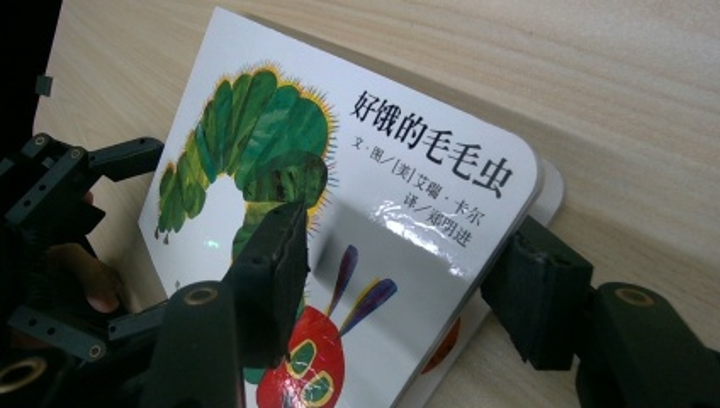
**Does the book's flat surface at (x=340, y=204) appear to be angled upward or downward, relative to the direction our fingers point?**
up

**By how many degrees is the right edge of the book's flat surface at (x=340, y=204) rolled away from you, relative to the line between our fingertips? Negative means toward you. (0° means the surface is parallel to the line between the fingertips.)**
-34

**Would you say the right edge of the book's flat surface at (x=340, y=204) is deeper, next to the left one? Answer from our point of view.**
no

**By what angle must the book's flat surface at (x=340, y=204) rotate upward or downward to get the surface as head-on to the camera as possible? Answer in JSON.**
{"turn": "down", "degrees": 8}

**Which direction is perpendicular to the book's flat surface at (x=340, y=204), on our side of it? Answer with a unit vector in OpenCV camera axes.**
[-0.56, -0.11, -0.82]

